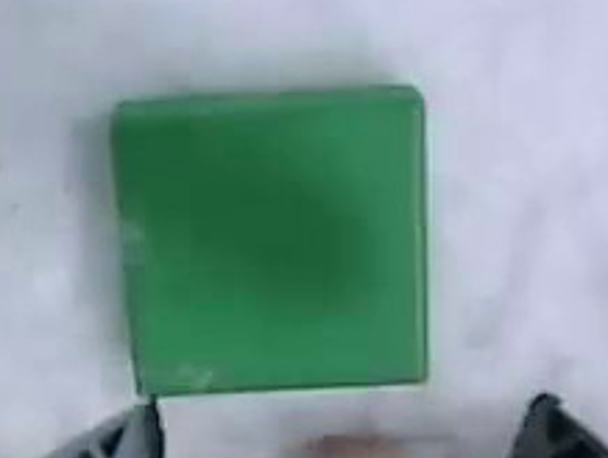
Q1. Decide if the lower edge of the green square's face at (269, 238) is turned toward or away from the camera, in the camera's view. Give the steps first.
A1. Normal (right, down, forward): x=0.04, y=0.32, z=-0.95
Result: away

